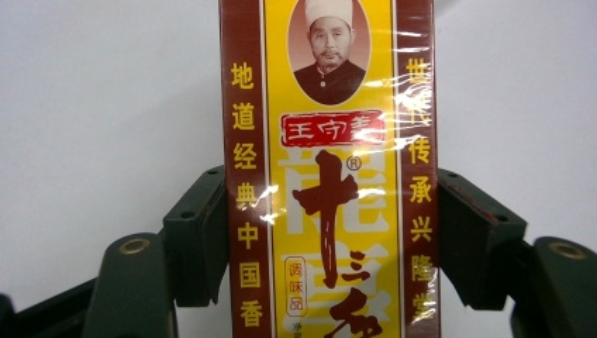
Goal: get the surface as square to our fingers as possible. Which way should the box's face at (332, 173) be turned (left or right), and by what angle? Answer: Turn it left by 1 degree
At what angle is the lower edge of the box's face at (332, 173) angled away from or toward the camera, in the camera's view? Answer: Away from the camera by 3 degrees
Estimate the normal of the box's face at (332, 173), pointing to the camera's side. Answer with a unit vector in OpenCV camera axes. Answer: (0.01, 0.04, -1.00)
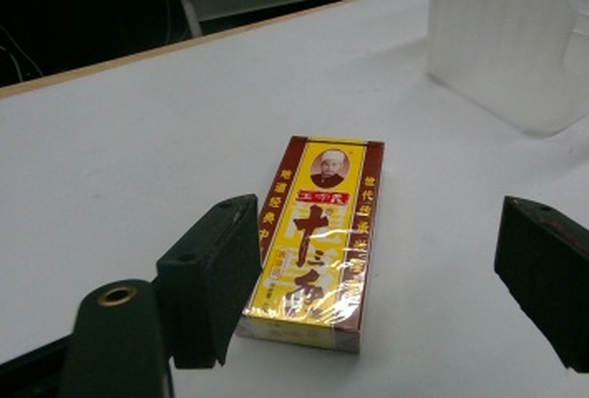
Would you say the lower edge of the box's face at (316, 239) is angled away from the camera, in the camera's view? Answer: Nope
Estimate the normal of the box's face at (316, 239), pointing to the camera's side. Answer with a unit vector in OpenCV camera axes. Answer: (-0.14, -0.67, -0.73)
